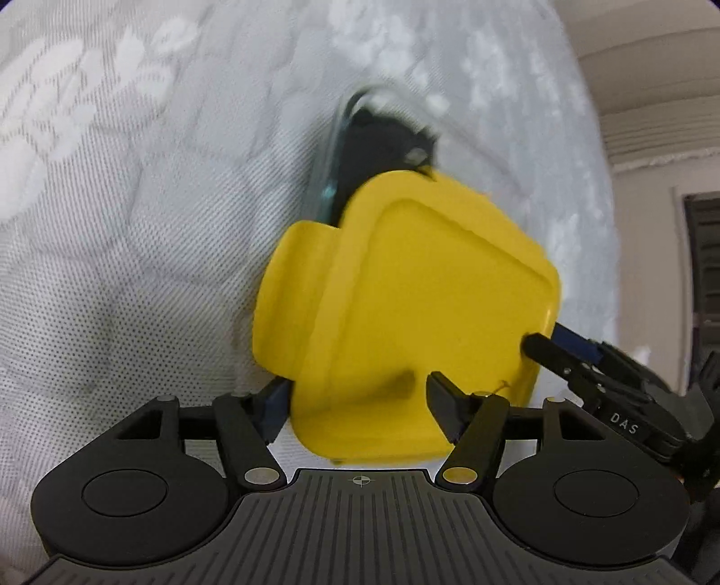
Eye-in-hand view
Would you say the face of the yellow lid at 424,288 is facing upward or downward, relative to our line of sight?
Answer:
down
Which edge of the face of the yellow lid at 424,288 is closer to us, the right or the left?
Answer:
left
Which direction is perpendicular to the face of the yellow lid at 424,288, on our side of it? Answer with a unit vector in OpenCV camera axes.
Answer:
x=0.47, y=0.26, z=-0.84
